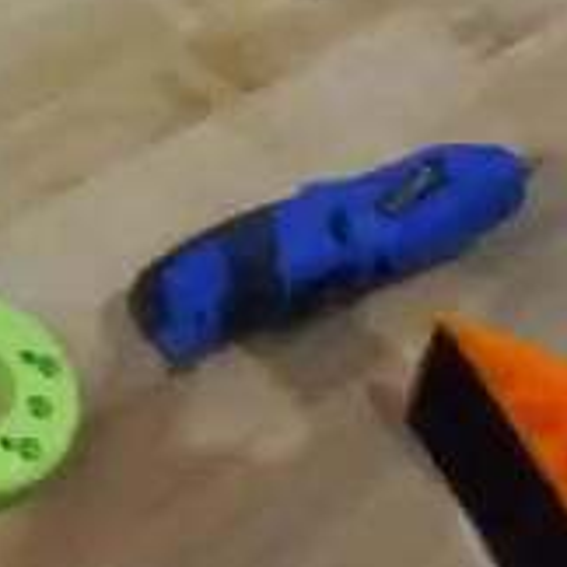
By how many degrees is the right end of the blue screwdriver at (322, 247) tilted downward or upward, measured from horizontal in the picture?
21 deg upward
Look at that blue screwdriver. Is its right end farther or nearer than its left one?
farther
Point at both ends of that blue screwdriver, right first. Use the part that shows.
(531, 166) and (134, 321)
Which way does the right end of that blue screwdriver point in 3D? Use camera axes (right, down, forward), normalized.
[0.73, -0.31, 0.61]
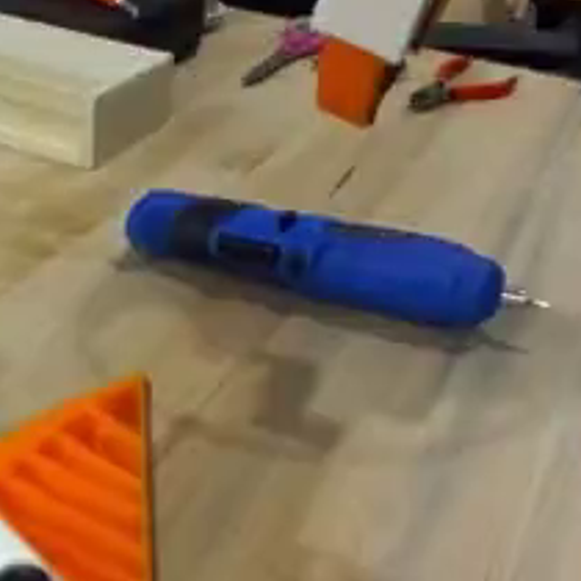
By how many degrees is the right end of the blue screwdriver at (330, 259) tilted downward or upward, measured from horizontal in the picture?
13 deg downward
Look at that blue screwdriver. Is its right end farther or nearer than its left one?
nearer
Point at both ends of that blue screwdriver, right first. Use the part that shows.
(545, 308) and (128, 214)
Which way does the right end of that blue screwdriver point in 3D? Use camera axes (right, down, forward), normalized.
[0.95, 0.23, -0.20]
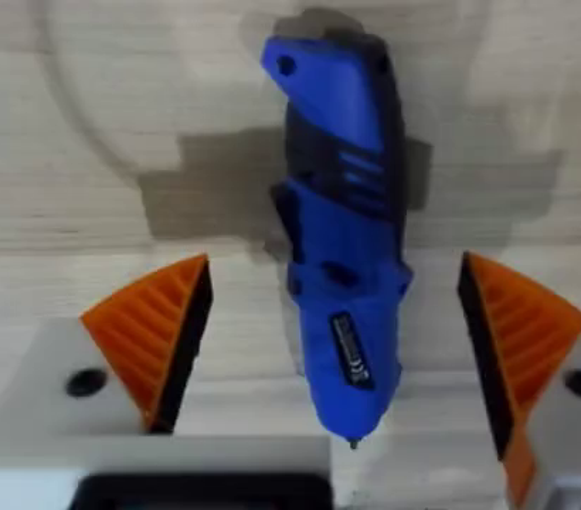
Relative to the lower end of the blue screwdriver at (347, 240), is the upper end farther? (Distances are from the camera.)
nope
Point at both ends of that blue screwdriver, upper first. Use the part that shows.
(337, 31) and (358, 448)
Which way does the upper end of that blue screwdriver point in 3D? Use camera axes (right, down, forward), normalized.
[-0.10, -0.85, -0.52]
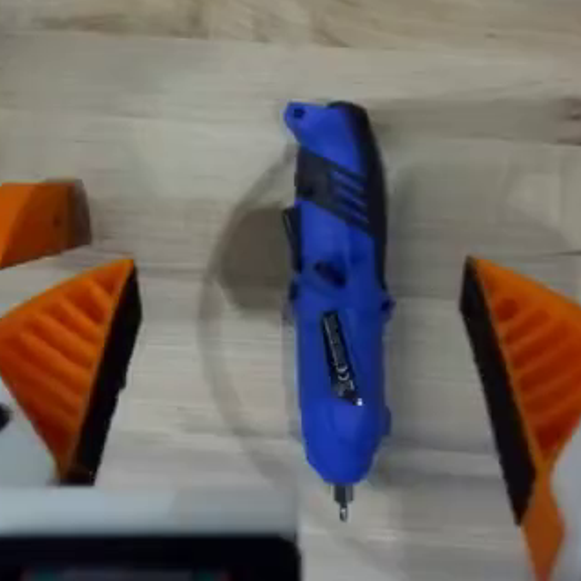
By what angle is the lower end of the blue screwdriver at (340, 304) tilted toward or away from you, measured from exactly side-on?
8 deg away from me
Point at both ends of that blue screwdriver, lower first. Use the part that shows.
(346, 519) and (334, 100)
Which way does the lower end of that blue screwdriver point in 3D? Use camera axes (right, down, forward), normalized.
[0.03, 0.99, 0.10]
